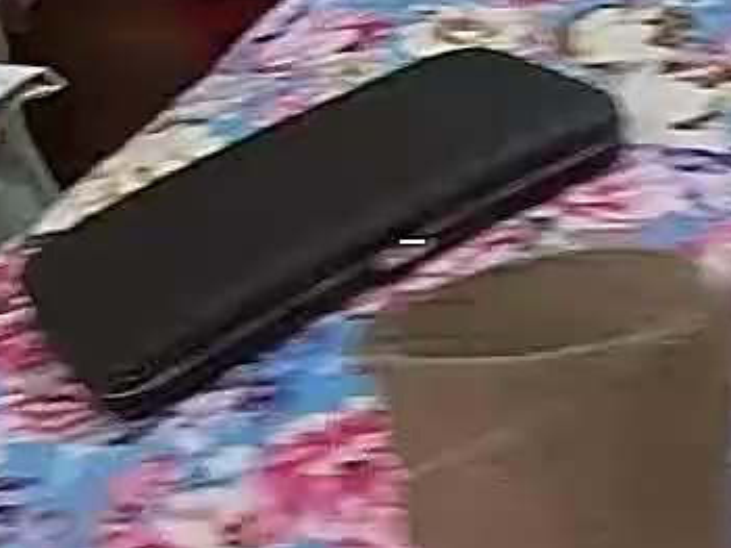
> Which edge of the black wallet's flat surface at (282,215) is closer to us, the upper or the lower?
lower
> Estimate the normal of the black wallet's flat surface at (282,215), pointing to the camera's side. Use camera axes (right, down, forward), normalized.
(-0.19, -0.83, -0.52)
